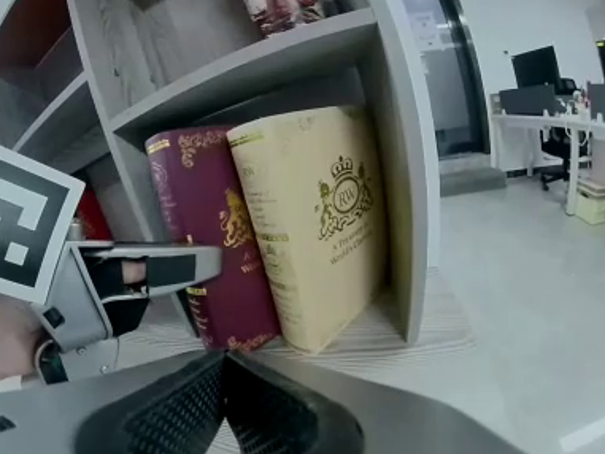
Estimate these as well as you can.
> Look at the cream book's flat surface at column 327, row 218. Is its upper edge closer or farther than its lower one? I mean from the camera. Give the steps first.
Normal (right, down, forward): [0.69, 0.13, -0.72]
Result: Closer.
